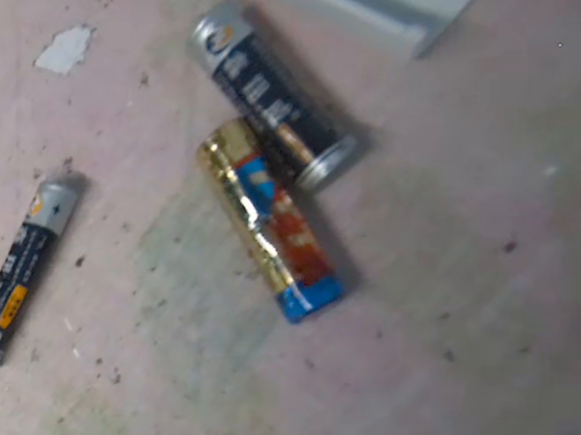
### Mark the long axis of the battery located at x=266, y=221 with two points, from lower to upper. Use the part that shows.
x=319, y=310 and x=213, y=132

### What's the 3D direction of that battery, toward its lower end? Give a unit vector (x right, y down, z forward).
x=0.53, y=0.82, z=-0.24

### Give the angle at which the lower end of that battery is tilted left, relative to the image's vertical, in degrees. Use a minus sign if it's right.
-31

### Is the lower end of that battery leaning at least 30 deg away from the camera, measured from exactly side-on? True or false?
false

